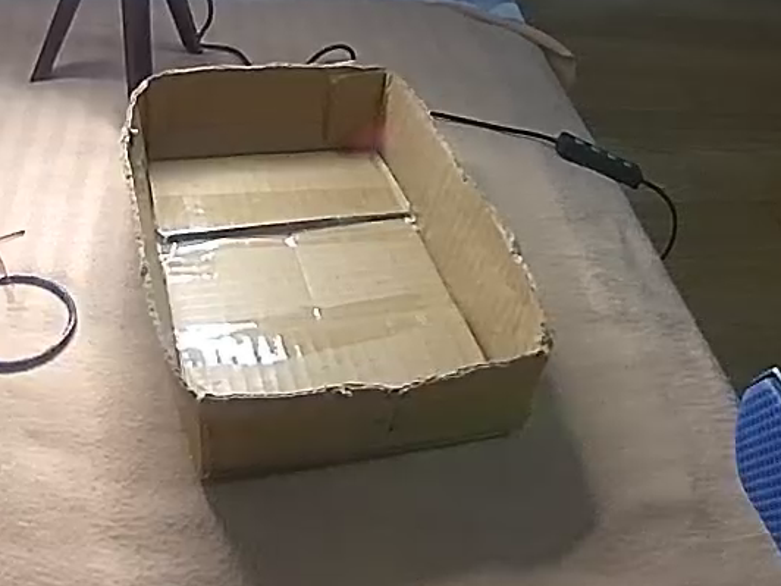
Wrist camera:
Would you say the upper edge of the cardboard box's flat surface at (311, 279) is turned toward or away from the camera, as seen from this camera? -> away from the camera
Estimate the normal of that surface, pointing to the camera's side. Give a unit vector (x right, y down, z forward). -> (0.13, -0.72, -0.68)
